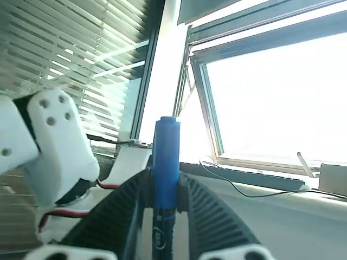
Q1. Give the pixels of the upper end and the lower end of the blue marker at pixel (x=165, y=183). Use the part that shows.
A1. (x=167, y=117) and (x=162, y=259)

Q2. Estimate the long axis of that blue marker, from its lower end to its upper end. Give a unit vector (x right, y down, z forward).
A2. [0.04, -1.00, -0.05]

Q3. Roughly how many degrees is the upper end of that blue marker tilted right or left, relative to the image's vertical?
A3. 2 degrees right

